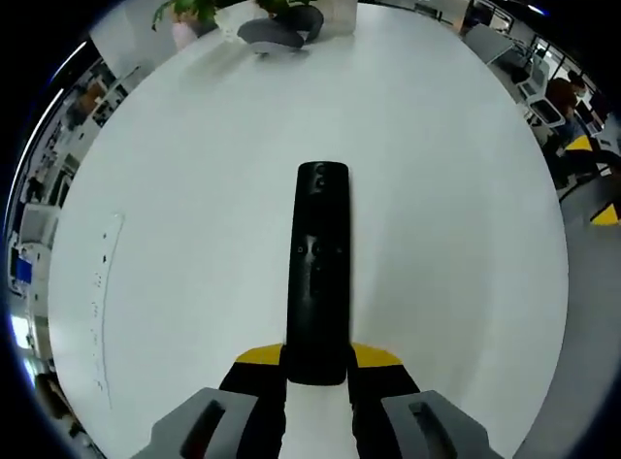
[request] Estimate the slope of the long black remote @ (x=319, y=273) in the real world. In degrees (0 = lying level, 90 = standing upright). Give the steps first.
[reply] Ends: upper (x=321, y=161); lower (x=317, y=385)
Axis, lower to upper (right, down, forward): (0.03, -0.95, 0.31)
Up: (-0.10, -0.32, -0.94)
Result: 0°.
